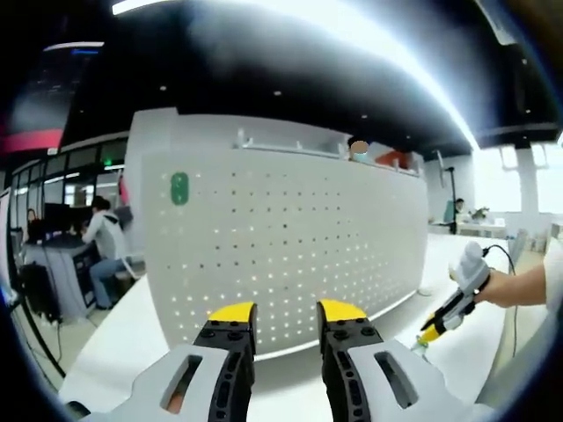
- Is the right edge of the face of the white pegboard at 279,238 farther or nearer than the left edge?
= farther
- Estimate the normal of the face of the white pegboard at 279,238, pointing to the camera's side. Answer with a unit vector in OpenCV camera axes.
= [0.36, 0.01, -0.93]
